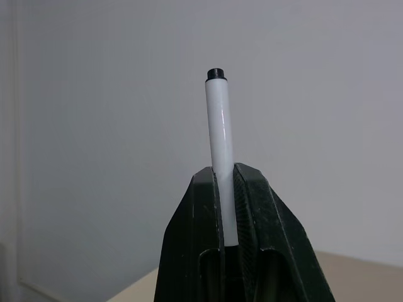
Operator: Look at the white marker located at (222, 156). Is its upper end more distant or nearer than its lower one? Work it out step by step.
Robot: Ends: upper (214, 68); lower (230, 245)
Axis, lower to upper (right, down, forward): [-0.06, -0.96, 0.29]
Result: More distant
